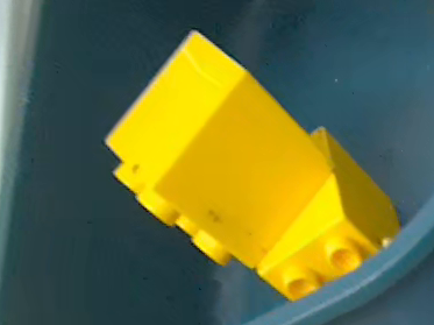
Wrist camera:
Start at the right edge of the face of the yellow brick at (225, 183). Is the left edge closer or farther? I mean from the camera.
Closer.
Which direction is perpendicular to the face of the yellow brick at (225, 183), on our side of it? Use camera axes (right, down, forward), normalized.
[0.22, 0.25, -0.94]
